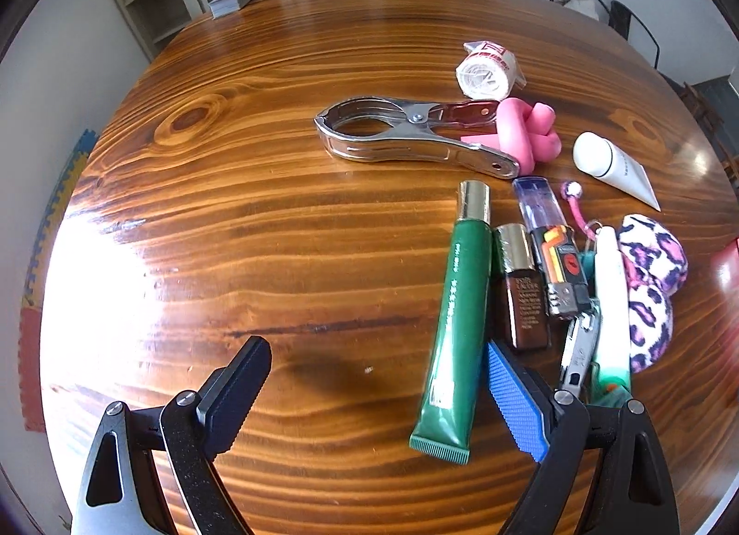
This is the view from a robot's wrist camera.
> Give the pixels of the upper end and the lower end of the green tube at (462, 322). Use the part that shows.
(473, 180) and (435, 460)
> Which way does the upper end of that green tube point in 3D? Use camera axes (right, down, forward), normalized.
[0.22, -0.92, 0.34]
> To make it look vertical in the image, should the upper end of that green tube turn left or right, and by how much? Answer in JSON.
{"turn": "left", "degrees": 8}
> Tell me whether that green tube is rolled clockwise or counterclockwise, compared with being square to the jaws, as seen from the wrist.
Clockwise.
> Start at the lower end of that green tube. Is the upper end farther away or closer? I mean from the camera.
Farther away.
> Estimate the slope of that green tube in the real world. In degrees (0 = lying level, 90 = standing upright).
2°.
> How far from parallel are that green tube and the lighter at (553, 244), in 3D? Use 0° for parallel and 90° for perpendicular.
15°.
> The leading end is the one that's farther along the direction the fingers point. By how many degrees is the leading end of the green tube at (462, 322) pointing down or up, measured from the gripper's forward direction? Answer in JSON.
{"direction": "up", "degrees": 53}
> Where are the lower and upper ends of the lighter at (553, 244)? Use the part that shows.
(575, 316) and (524, 175)
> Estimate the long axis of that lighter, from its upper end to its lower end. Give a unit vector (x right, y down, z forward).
[-0.01, 0.87, -0.50]
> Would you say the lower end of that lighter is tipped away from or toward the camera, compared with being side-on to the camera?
Toward.
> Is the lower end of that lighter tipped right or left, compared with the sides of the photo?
Right.
